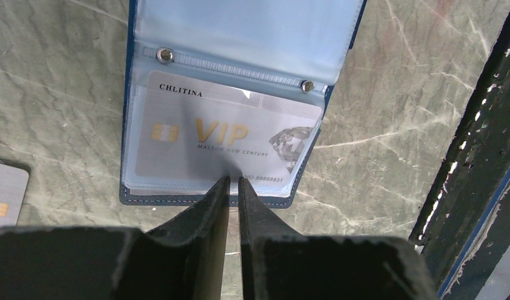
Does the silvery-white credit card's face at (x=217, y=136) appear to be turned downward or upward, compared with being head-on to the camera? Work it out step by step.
Normal (right, down, forward): x=0.29, y=0.53, z=-0.80
Result: down
